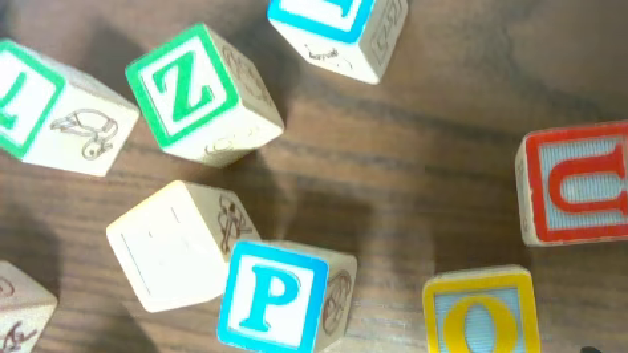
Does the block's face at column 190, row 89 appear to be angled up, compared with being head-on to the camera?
yes

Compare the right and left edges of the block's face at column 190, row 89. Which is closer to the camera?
right

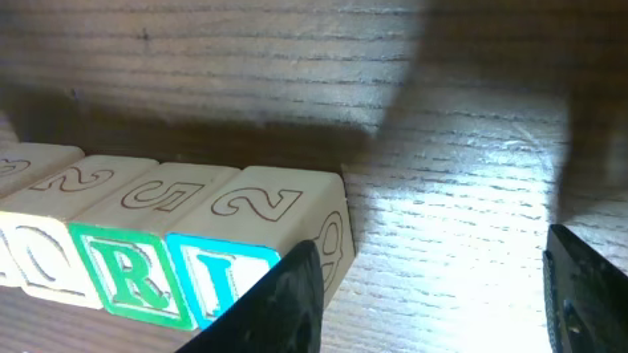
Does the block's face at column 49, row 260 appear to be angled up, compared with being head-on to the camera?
no

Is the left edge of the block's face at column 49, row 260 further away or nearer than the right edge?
further away

